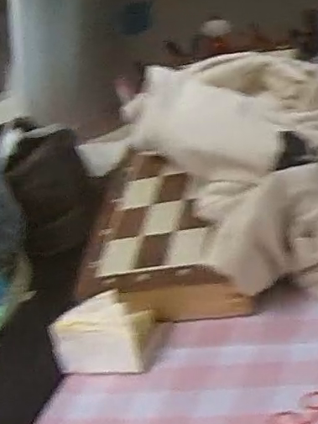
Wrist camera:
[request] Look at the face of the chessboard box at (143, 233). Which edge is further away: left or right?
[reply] the left edge
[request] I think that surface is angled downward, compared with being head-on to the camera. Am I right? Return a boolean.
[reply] false
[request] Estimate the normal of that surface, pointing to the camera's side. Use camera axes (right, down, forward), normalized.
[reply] (-0.39, -0.65, -0.65)
